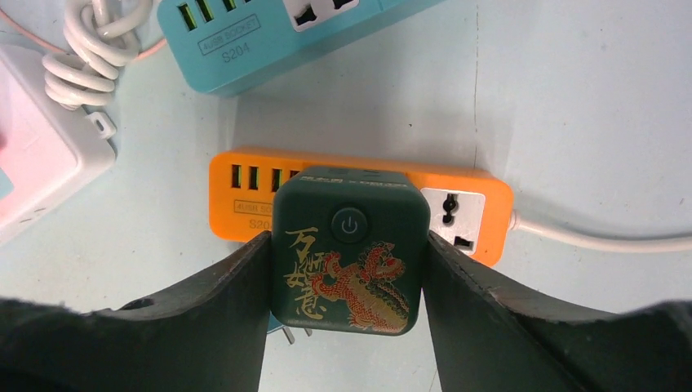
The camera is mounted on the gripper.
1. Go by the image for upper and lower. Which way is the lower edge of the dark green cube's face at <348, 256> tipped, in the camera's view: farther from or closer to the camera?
farther from the camera
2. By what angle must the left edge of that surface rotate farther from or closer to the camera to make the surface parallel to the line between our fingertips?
turn it closer to the camera by 1 deg
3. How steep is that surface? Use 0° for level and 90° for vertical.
5 deg
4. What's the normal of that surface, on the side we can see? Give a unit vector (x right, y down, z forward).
(-0.02, 0.14, -0.99)
